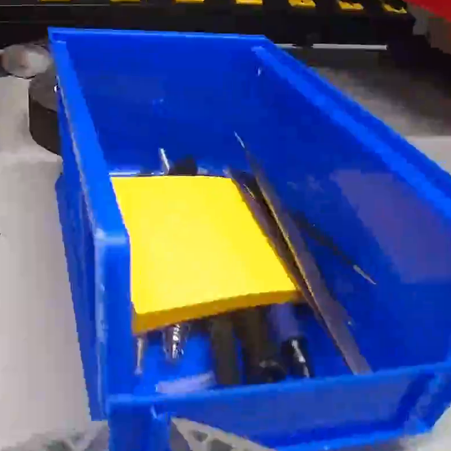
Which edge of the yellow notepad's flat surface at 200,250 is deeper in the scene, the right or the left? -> Right
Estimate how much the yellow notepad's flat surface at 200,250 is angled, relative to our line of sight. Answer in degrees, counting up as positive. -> 50
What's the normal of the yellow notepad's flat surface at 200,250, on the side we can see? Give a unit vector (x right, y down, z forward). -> (0.23, -0.78, -0.58)
